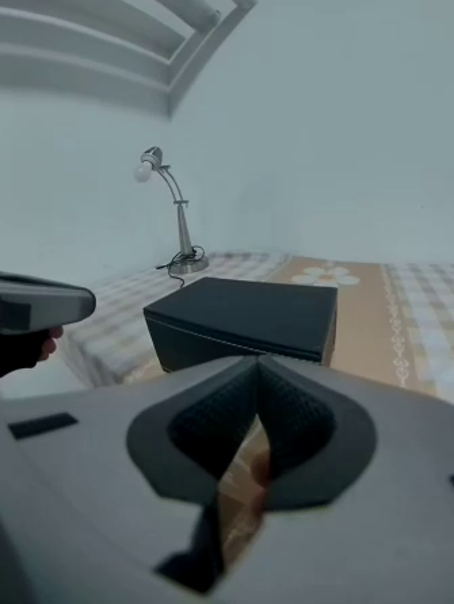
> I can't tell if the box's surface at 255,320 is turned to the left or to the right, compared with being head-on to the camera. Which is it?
to the left
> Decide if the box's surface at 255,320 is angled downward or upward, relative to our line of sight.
upward
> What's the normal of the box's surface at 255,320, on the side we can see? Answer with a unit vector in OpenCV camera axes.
x=-0.14, y=-0.88, z=-0.46
